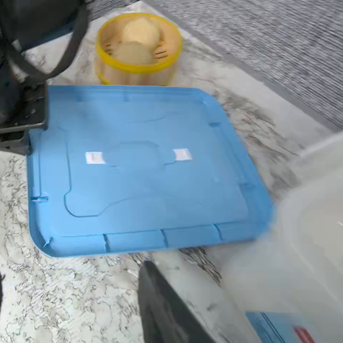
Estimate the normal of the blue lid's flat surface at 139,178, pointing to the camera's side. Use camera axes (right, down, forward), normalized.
x=0.43, y=-0.44, z=-0.79
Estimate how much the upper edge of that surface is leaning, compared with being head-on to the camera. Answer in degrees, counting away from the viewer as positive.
26
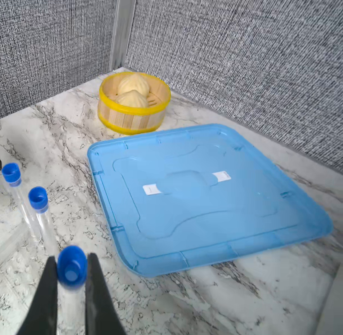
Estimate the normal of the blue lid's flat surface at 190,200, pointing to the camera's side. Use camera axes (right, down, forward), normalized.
x=0.33, y=-0.65, z=-0.69
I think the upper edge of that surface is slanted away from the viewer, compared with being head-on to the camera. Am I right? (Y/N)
Y
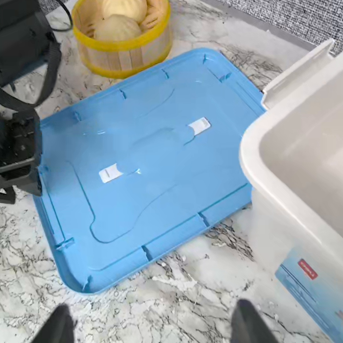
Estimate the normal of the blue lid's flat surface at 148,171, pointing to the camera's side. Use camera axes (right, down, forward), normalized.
x=-0.04, y=-0.50, z=-0.86
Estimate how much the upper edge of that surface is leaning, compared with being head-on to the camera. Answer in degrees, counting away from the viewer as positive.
30
